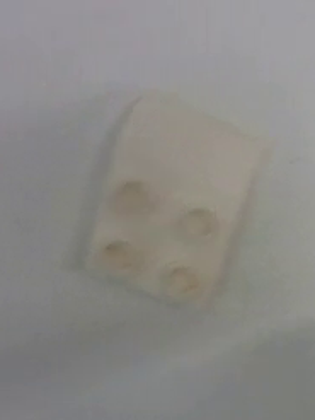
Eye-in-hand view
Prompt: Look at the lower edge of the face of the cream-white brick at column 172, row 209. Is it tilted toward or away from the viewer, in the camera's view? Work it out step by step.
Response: Normal (right, down, forward): (-0.24, 0.15, -0.96)
Result: Away

